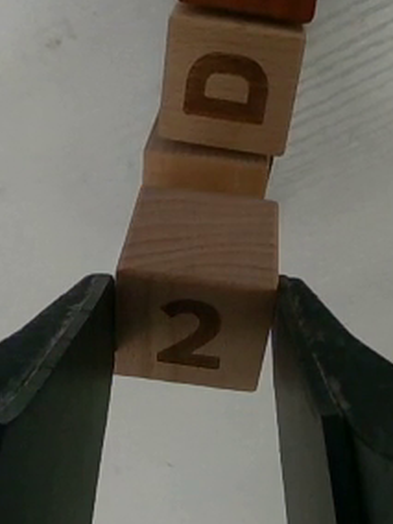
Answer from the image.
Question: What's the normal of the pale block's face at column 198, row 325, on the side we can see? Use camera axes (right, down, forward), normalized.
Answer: x=-0.10, y=0.57, z=-0.82

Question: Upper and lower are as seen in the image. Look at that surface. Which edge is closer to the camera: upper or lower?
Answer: The upper edge.

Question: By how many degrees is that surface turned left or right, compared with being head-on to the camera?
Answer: 7 degrees left.

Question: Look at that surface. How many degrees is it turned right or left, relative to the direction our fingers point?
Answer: 4 degrees left.

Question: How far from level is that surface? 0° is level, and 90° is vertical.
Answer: 2 degrees.

